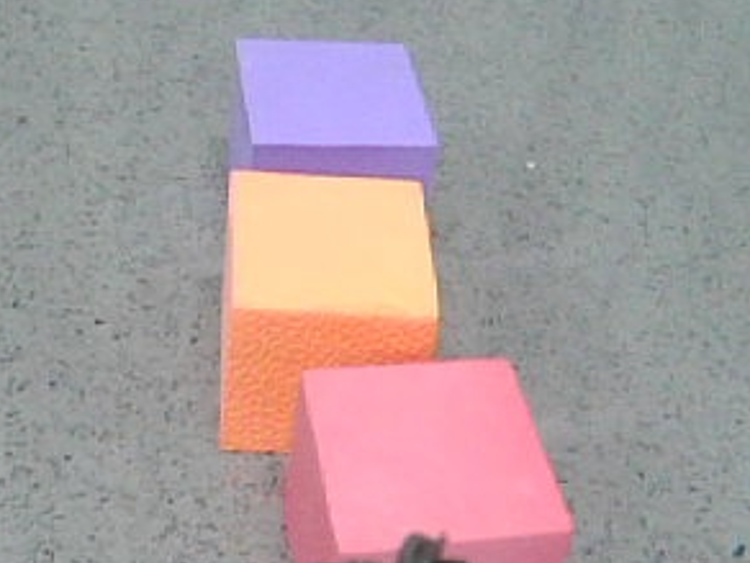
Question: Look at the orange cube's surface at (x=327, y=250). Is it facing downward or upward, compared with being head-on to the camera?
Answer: Up

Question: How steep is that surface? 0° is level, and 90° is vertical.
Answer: 0°

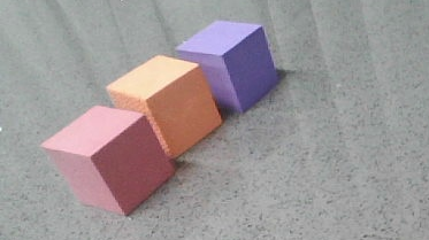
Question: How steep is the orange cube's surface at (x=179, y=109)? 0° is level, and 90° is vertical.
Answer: 90°

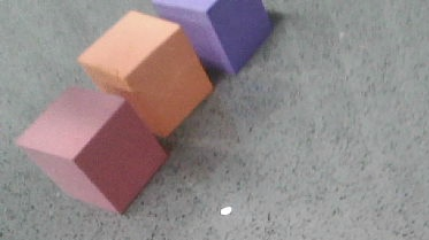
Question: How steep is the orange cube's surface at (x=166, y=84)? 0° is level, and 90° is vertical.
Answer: 90°

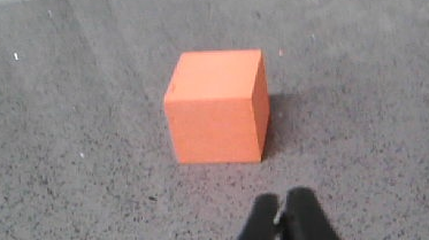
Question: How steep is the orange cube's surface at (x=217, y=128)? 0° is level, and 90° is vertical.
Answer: 89°

